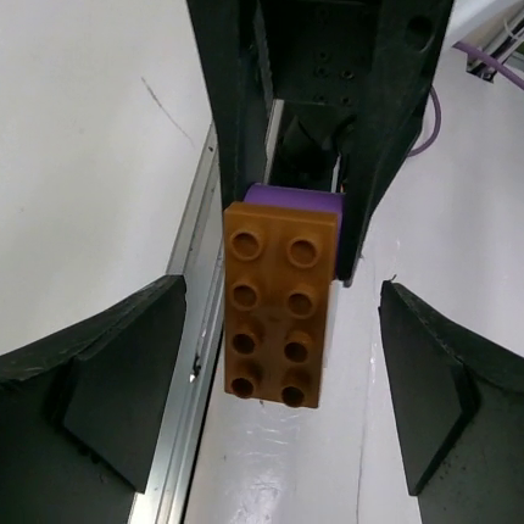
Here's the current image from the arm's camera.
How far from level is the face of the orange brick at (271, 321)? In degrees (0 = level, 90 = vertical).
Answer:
52°
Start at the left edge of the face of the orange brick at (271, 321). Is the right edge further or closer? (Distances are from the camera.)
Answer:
closer
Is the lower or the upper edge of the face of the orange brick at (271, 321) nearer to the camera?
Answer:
the upper edge
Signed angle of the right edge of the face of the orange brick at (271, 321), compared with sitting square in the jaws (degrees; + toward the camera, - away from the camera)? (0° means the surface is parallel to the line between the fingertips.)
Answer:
9
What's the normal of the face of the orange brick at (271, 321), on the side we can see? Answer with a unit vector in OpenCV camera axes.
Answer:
(-0.24, 0.36, -0.90)
